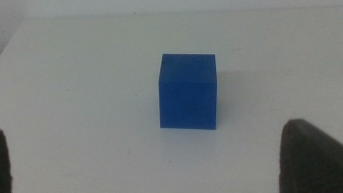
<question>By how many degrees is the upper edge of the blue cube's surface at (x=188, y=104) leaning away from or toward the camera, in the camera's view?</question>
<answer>39 degrees toward the camera</answer>
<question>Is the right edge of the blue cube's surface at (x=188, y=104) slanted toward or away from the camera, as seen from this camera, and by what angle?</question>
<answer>3 degrees toward the camera</answer>
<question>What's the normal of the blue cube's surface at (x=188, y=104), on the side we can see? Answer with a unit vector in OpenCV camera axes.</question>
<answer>[-0.07, 0.61, -0.79]</answer>
